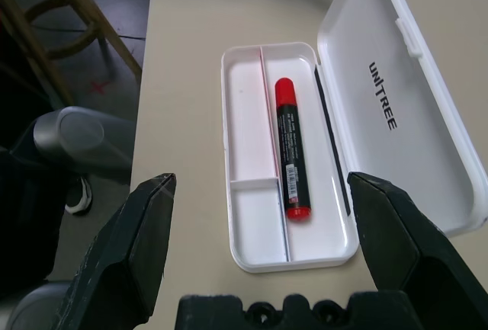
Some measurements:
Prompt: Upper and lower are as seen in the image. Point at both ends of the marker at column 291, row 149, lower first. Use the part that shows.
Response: column 297, row 220 and column 284, row 77

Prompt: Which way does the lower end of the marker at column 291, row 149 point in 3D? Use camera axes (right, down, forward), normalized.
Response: [0.01, 0.90, -0.45]

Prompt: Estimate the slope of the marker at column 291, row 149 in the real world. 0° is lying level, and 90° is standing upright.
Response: 0°

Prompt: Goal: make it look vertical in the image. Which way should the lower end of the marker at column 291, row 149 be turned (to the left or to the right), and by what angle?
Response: Turn it 5° left

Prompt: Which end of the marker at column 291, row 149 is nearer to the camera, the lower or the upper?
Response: Lower

